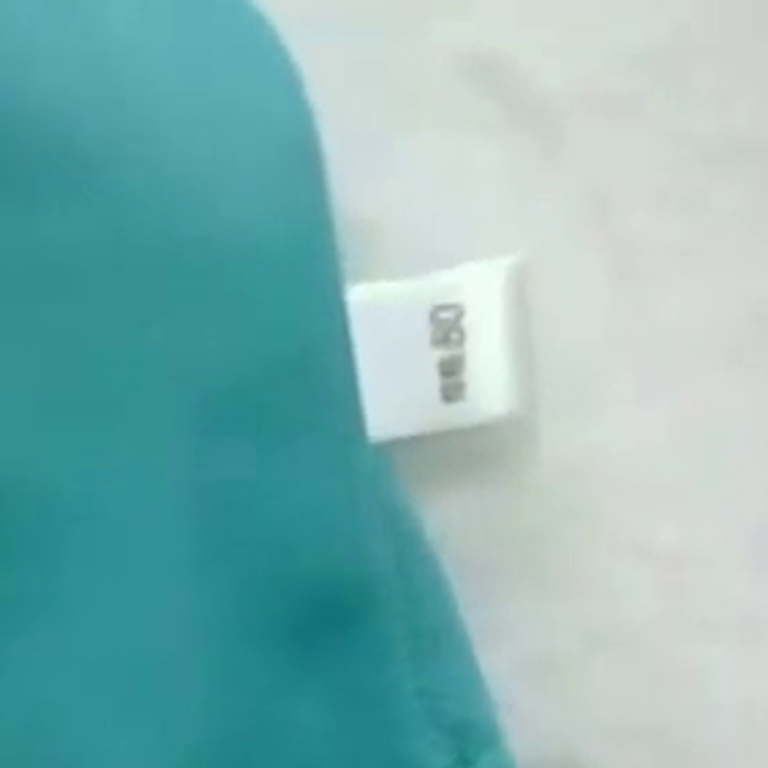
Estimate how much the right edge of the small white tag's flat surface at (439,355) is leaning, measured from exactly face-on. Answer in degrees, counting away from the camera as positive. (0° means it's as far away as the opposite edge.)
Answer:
-2
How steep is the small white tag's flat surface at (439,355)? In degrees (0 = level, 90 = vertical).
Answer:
1 degree
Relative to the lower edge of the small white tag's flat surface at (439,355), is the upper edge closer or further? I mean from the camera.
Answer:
closer
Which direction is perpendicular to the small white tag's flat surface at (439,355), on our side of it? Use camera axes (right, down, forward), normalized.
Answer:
[-0.08, 0.17, -0.98]
